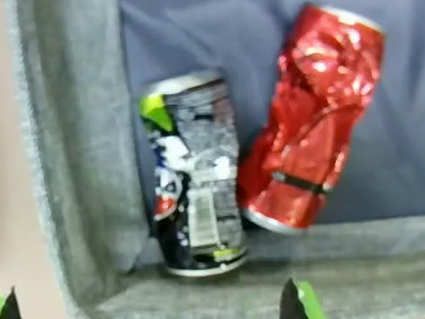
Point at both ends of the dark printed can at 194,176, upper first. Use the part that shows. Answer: 183,75 and 204,277
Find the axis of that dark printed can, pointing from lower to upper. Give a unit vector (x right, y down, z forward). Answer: x=-0.10, y=-0.98, z=-0.15
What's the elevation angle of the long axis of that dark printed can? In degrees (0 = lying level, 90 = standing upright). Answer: 3 degrees
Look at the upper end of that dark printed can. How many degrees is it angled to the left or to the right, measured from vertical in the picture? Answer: Left by 6 degrees
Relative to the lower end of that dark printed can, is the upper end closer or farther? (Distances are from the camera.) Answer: Closer
